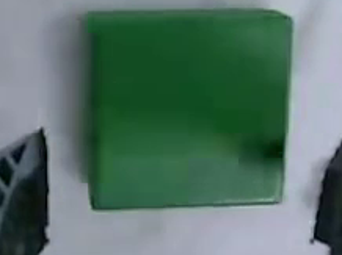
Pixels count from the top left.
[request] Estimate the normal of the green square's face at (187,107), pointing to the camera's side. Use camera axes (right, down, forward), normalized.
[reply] x=0.19, y=0.30, z=-0.93
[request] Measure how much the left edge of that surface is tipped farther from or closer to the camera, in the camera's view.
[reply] 13 deg closer to the camera
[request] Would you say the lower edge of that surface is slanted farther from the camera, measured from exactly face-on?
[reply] yep
